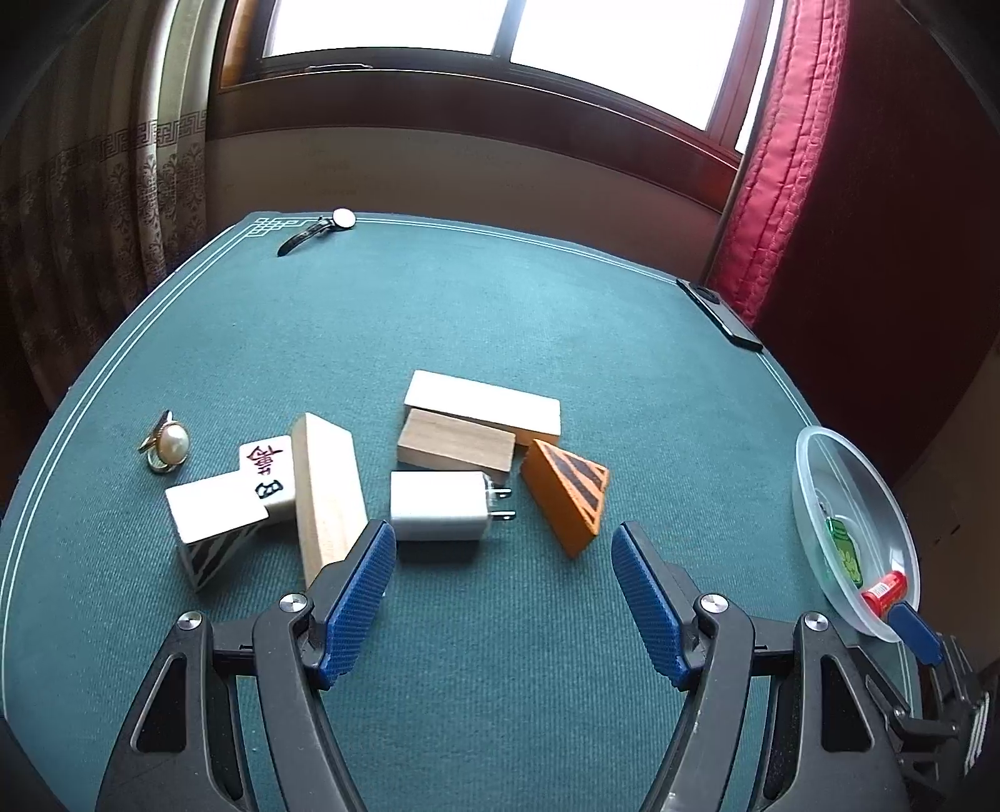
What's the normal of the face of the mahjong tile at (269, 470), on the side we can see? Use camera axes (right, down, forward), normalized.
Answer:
(0.22, -0.70, -0.68)
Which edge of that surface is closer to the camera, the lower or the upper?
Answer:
Lower.
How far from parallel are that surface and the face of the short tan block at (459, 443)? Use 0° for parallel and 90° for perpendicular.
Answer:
2 degrees.
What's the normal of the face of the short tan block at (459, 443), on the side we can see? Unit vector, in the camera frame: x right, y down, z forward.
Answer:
(0.22, -0.67, -0.70)
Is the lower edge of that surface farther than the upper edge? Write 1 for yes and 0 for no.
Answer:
0
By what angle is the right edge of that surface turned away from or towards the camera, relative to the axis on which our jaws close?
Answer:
Away by 12 degrees.
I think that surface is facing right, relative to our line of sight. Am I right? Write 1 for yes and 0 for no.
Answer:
1
